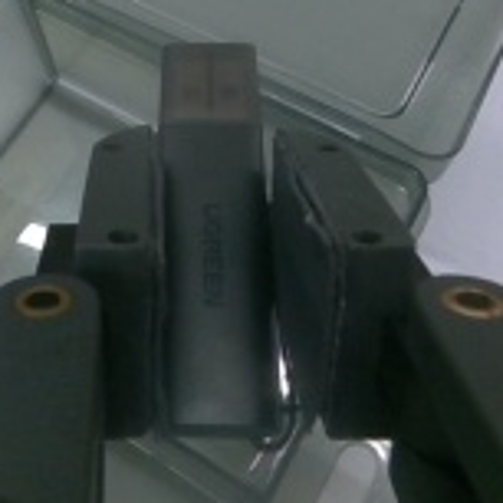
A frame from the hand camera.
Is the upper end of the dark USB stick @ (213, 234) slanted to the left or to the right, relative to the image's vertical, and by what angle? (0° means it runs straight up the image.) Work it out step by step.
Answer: Ends: upper (199, 45); lower (229, 436)
Result: To the left by 4°.
